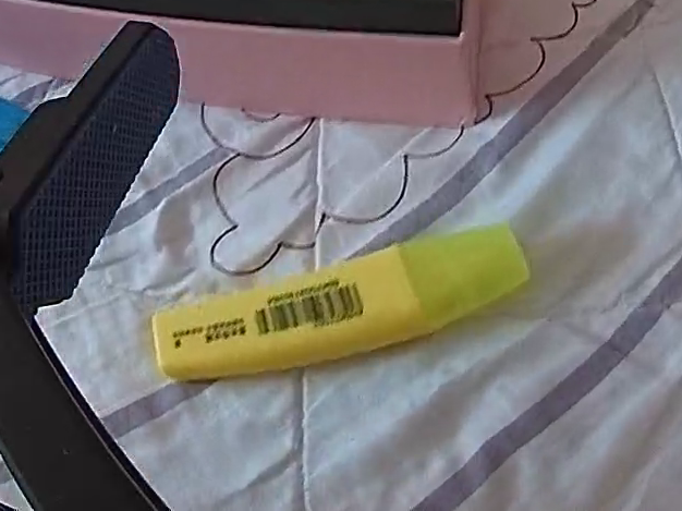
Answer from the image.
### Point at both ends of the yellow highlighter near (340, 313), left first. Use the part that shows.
(151, 352) and (524, 250)

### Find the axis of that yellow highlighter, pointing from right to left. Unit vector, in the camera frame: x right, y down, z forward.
x=-0.93, y=0.32, z=0.19

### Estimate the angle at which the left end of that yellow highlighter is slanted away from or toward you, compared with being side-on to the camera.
14° away

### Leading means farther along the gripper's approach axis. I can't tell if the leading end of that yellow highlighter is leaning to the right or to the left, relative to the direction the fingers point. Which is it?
right

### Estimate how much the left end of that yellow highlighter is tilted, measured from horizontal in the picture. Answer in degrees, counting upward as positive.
-15

